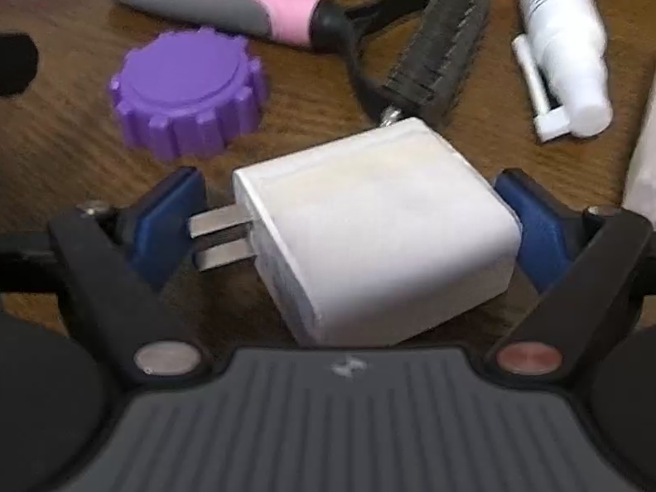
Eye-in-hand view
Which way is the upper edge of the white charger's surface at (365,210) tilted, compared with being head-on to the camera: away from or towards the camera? away from the camera
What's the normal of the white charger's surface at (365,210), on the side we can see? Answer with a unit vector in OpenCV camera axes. (-0.02, -0.59, -0.81)
